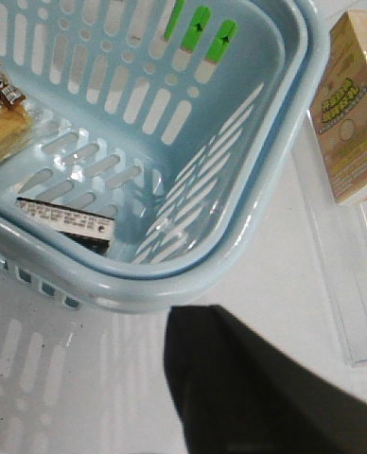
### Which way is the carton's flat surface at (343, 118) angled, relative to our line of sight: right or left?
left

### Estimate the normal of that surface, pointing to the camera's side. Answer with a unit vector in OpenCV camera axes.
[-0.93, -0.02, -0.36]

